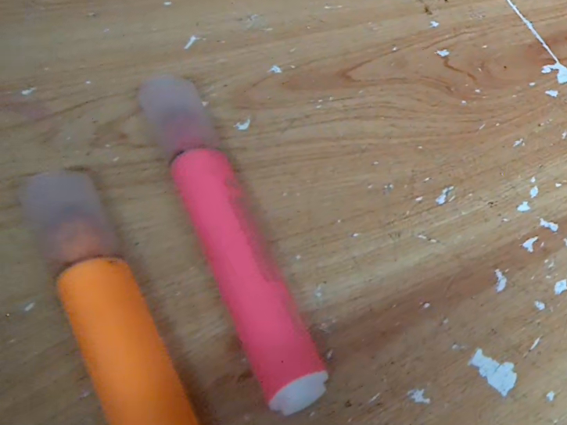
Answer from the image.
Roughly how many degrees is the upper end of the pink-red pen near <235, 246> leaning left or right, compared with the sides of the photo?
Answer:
left by 24 deg
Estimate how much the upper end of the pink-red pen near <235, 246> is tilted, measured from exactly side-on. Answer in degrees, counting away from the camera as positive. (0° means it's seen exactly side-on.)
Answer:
30
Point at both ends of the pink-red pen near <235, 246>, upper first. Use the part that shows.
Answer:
<158, 76> and <306, 406>
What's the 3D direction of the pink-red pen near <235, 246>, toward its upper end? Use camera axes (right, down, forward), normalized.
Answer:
[-0.35, -0.80, 0.50]
